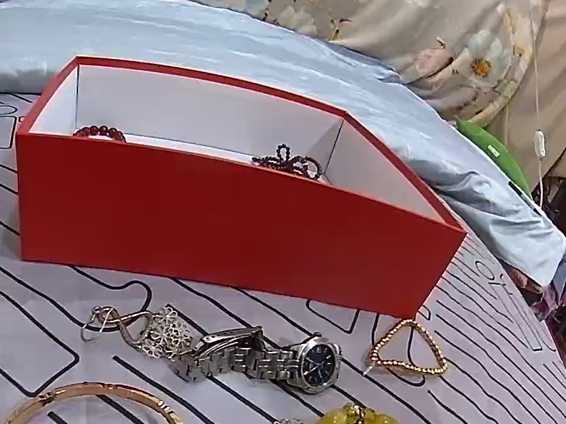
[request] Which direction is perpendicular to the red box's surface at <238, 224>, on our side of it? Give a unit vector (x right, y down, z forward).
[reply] [0.22, 0.55, -0.81]
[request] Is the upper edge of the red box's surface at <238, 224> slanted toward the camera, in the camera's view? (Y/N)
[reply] Y
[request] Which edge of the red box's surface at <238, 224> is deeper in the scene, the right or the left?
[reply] Right
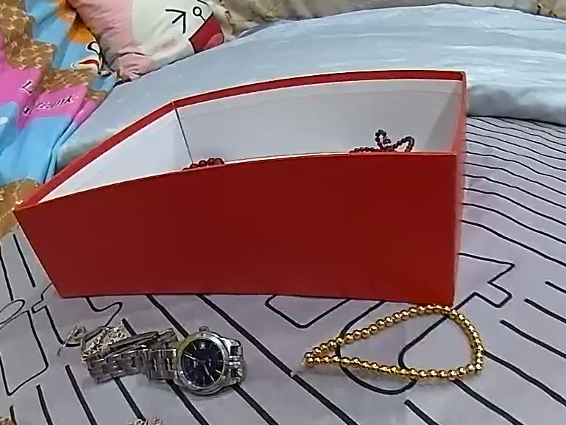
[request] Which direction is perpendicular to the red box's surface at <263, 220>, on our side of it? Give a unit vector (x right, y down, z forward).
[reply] [-0.33, 0.51, -0.80]
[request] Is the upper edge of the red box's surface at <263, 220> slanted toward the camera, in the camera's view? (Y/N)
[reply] Y
